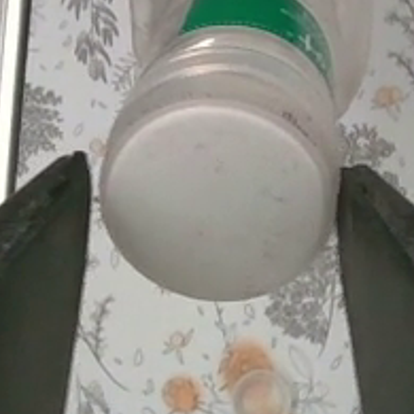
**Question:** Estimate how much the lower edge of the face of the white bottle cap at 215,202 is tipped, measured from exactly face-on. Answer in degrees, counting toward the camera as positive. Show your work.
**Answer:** Normal (right, down, forward): x=-0.04, y=0.52, z=-0.85
Result: -31

